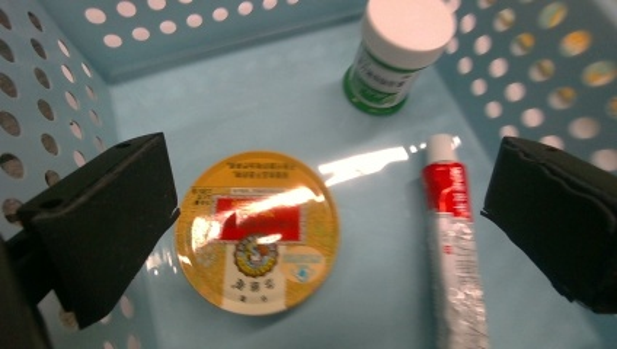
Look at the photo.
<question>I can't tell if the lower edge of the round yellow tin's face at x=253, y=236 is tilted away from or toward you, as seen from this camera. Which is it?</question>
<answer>Toward.</answer>
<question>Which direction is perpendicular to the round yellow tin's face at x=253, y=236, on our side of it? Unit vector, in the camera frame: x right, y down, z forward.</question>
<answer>(0.07, -0.33, -0.94)</answer>
